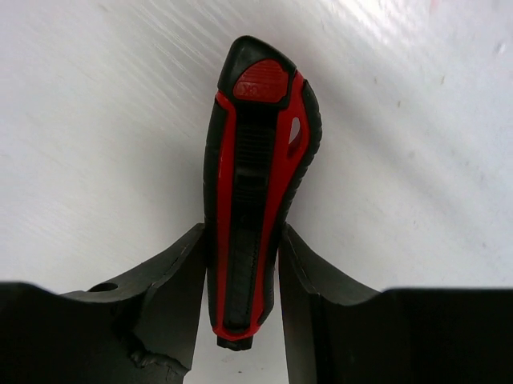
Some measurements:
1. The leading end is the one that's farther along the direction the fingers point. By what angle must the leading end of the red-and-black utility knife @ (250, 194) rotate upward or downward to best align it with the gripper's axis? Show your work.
Ends: upper (273, 39); lower (227, 349)
Axis, lower to upper (right, down, forward): [0.14, -0.88, -0.46]
Fingers: [0.01, -0.77, 0.64]
Result: turn it 68° down
